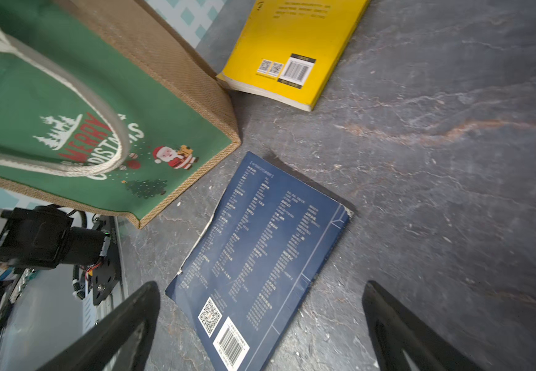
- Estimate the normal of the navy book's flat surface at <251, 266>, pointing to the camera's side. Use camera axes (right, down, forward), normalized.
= (-0.48, -0.30, -0.82)
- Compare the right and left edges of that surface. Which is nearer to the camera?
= the right edge
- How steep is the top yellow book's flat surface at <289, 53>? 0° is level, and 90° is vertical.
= 16 degrees
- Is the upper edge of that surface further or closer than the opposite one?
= further
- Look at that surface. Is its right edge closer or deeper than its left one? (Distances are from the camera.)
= closer
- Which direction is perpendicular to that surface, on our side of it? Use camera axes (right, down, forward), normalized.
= (-0.33, -0.23, -0.92)
